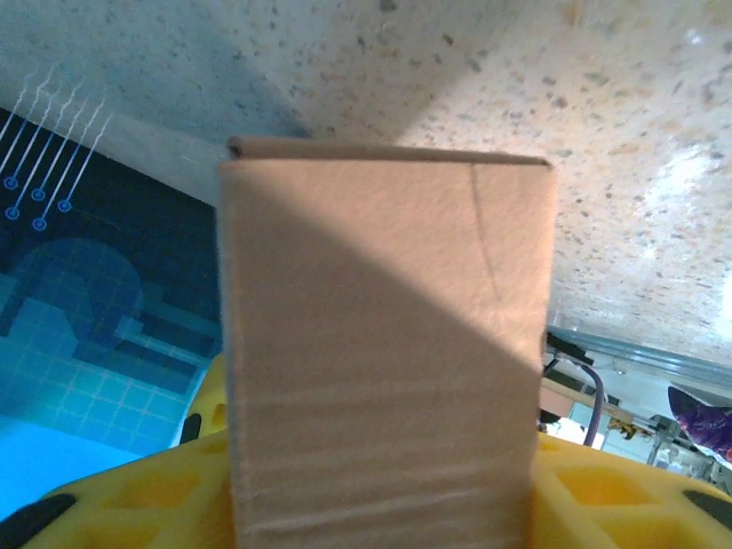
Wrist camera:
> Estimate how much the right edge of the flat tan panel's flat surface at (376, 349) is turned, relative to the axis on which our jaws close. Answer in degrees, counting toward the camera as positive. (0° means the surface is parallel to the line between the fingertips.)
-12
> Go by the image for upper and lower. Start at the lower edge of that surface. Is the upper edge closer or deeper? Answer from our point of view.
Closer.
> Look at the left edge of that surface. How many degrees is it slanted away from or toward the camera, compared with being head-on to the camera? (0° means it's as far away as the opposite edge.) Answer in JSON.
{"direction": "toward", "degrees": 13}
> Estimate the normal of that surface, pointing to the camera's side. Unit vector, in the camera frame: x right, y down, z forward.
(0.19, 0.15, -0.97)
